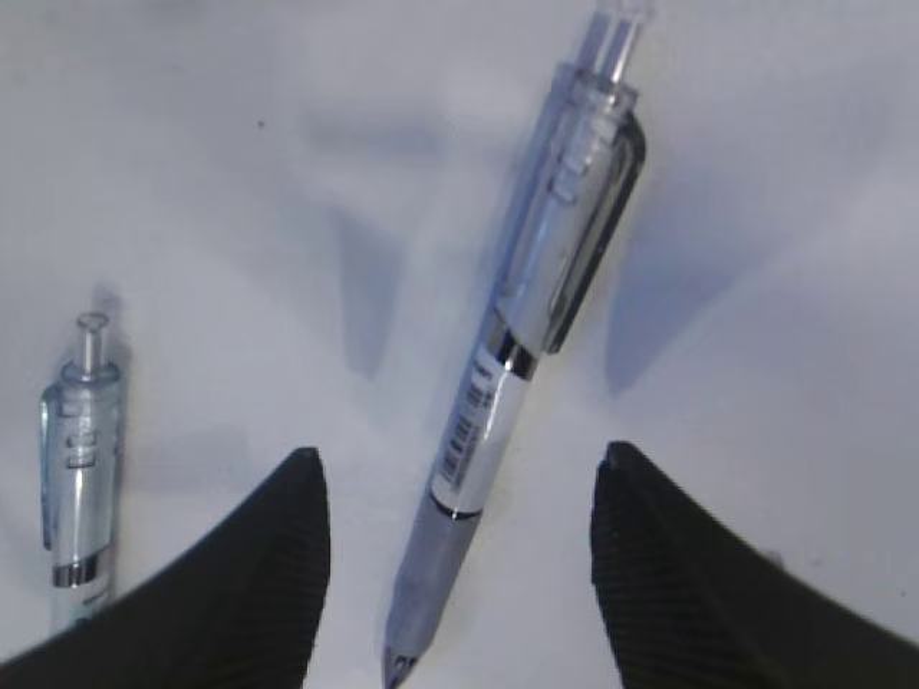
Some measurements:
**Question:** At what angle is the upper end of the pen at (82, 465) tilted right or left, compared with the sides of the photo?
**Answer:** right by 2 degrees

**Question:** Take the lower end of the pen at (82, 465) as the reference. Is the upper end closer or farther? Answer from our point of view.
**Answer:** closer

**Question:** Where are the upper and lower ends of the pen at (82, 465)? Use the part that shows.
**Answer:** (87, 313) and (78, 628)

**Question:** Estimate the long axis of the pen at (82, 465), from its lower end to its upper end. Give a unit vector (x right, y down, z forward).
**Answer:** [0.20, -0.91, -0.37]

